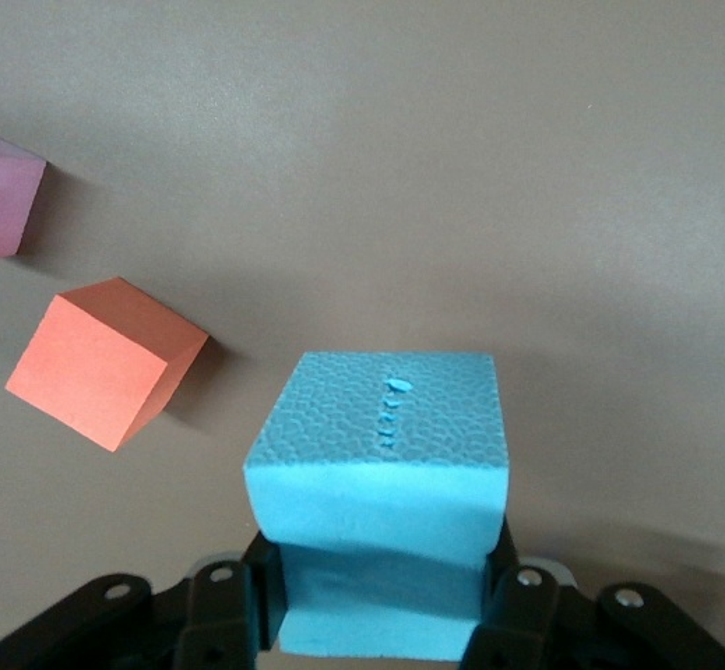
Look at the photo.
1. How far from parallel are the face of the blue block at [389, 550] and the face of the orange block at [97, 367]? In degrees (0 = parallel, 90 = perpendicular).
12°
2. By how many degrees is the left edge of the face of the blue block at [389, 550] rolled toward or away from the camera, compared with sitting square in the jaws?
Away by 2°
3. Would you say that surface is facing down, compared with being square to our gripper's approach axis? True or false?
True
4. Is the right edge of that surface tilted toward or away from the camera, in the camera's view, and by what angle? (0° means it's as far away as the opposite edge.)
Toward by 7°
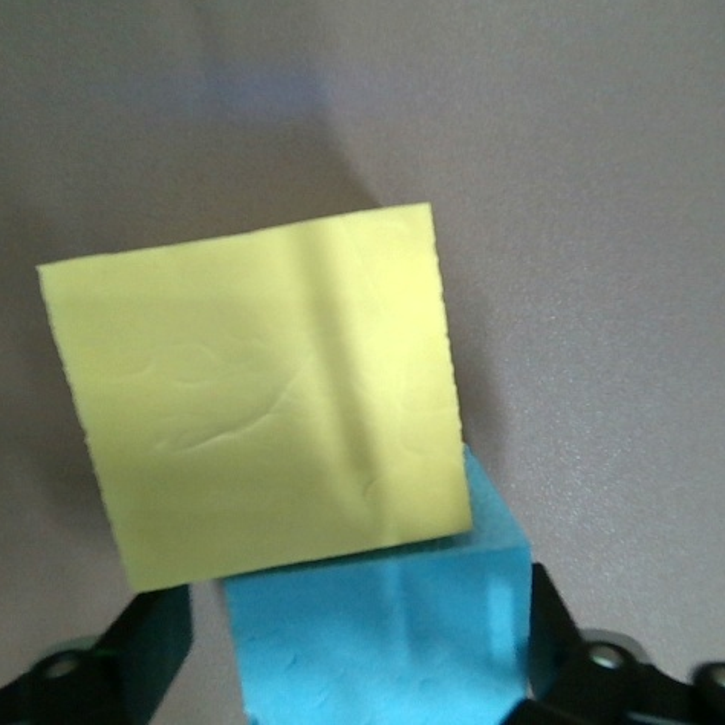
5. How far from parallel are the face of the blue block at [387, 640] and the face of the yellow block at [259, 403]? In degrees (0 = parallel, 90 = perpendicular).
3°
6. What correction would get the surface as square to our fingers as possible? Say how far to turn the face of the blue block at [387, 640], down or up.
Turn it up by 6°
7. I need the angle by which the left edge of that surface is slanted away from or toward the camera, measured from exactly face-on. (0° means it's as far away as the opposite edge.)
Toward by 6°
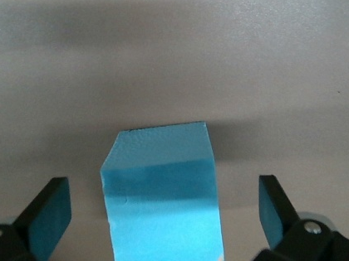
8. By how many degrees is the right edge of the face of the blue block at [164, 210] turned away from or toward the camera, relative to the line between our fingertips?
0°
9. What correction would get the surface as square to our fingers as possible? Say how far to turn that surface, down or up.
0°
